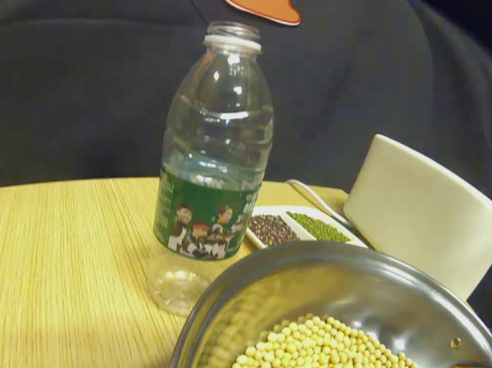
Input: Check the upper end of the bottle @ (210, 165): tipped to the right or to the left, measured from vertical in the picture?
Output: to the right
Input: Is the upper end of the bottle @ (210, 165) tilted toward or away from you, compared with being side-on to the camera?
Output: toward me
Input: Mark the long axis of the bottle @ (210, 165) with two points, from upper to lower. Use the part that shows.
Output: (232, 22) and (173, 313)
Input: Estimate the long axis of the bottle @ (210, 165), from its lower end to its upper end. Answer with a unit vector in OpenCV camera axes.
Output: (0.25, -0.95, -0.20)
